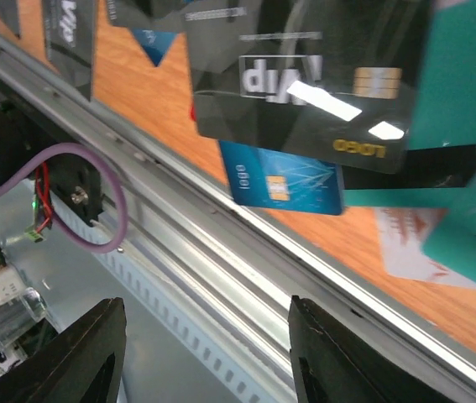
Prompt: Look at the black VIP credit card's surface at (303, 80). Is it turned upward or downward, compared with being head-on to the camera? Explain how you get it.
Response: Normal (right, down, forward): [-0.59, 0.43, -0.68]
Result: down

